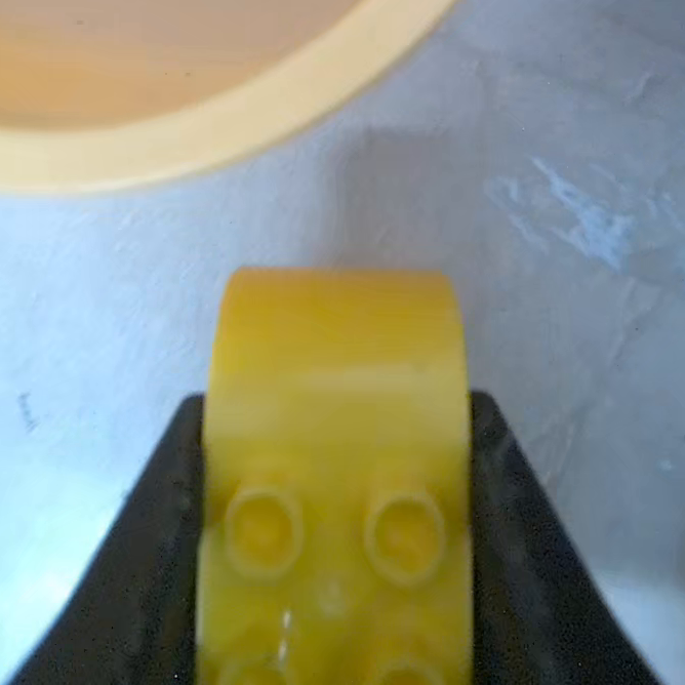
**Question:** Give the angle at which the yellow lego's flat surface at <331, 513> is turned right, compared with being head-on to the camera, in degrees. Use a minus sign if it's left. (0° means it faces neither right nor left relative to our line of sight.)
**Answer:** -3

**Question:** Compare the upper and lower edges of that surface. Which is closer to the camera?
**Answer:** upper

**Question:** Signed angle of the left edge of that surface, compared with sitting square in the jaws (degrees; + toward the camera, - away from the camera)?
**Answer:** -4

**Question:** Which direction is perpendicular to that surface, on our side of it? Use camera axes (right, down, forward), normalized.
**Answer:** (-0.04, 0.13, -0.99)

